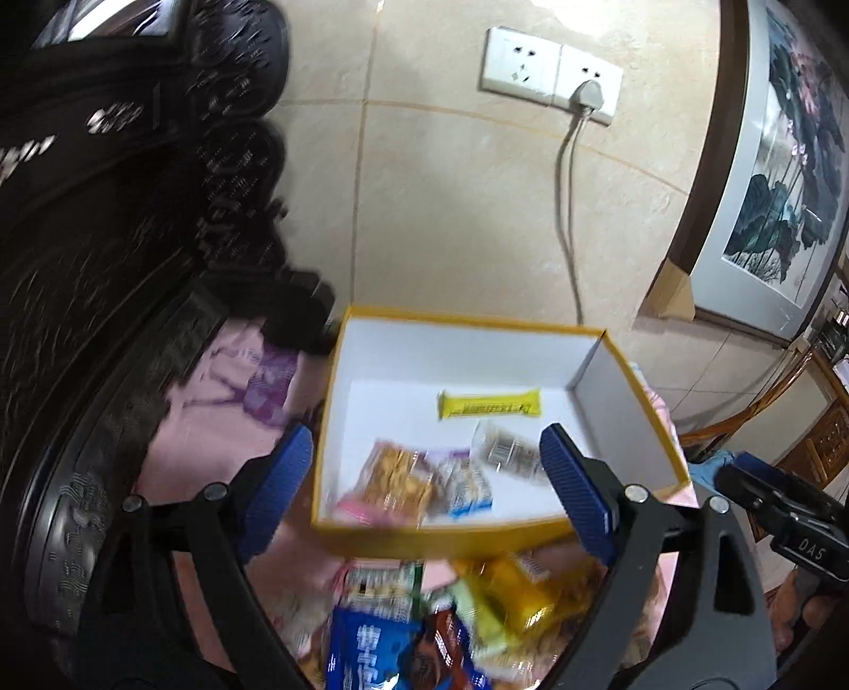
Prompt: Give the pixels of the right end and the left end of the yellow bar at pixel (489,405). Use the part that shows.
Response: (541,402) and (438,407)

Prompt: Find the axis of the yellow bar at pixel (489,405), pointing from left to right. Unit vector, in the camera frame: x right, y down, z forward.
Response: (0.99, 0.02, 0.15)

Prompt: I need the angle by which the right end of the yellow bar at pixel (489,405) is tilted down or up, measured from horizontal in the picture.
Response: 2° up

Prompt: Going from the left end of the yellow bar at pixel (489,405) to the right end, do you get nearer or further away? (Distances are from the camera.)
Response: further away

